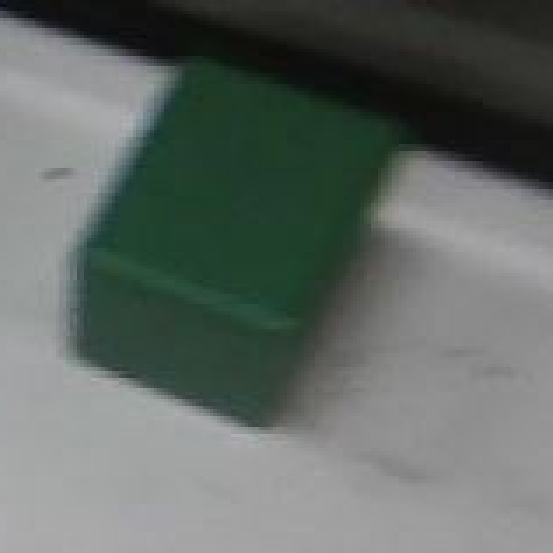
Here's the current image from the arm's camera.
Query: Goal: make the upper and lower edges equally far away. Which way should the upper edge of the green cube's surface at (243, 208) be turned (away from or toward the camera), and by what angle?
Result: Turn it 25° toward the camera
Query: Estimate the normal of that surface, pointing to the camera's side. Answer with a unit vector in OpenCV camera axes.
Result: [0.04, -0.39, -0.92]
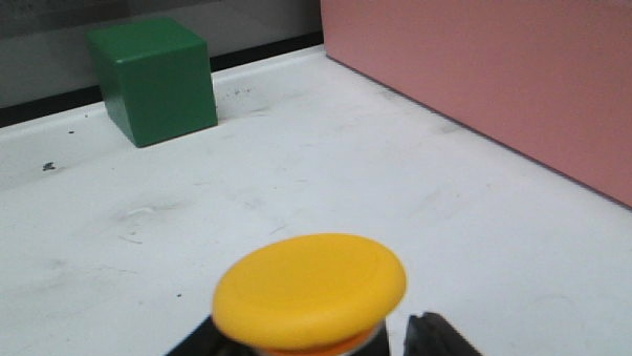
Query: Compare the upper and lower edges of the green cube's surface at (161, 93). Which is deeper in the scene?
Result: Lower
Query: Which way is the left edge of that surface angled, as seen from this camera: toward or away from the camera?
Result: Toward
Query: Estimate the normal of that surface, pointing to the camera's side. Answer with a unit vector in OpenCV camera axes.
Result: [0.56, 0.46, -0.69]
